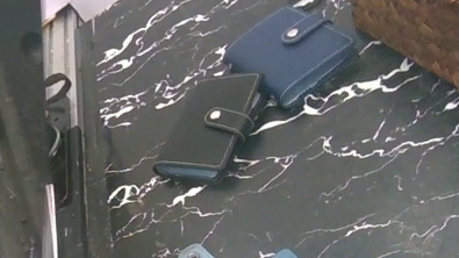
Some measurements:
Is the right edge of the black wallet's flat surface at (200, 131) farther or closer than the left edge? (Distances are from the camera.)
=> closer
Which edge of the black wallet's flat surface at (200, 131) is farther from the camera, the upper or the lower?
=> upper
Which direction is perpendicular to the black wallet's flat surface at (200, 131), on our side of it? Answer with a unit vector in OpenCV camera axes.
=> x=-0.40, y=-0.59, z=-0.70
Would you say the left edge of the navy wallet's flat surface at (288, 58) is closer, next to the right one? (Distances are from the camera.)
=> nope
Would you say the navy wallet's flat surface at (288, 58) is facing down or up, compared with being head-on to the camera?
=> up
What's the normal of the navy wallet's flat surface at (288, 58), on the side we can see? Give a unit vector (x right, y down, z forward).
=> x=-0.37, y=-0.62, z=-0.69
